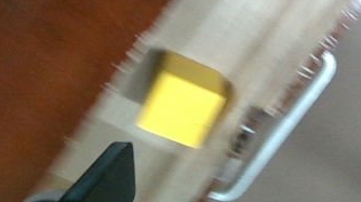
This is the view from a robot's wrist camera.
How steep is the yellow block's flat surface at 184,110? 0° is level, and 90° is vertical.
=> 4°
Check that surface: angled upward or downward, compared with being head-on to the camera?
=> down
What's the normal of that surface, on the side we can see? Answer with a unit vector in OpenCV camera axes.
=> x=-0.08, y=0.49, z=-0.87
